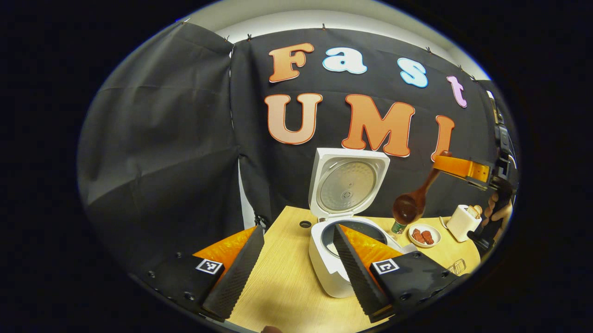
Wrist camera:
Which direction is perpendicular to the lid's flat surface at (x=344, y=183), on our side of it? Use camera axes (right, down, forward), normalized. [0.16, 0.41, -0.90]
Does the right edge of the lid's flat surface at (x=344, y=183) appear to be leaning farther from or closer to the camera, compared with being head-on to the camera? Farther
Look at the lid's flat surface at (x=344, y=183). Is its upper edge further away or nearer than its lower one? Nearer
